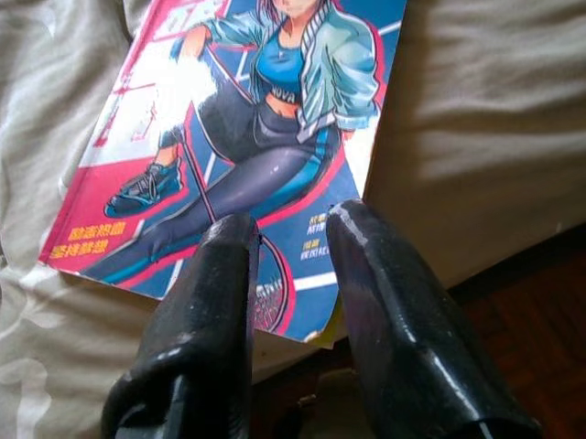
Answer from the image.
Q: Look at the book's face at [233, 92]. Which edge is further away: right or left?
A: Left.
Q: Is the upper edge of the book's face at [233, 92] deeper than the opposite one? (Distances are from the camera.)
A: Yes.
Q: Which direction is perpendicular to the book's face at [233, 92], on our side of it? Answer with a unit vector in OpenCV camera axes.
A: (-0.24, -0.29, -0.93)
